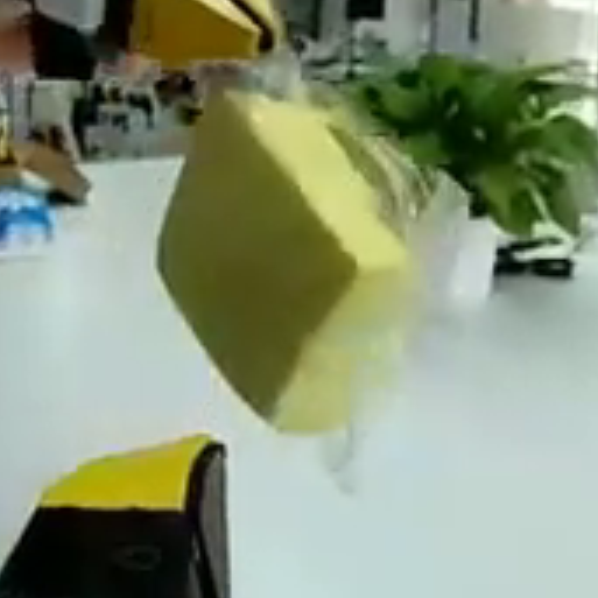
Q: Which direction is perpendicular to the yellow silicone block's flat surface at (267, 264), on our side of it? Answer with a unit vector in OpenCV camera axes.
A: [-0.73, 0.04, -0.68]
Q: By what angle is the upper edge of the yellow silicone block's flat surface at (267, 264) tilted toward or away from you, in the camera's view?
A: 0 deg
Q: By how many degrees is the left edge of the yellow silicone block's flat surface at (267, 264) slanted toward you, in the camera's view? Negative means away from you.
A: -49
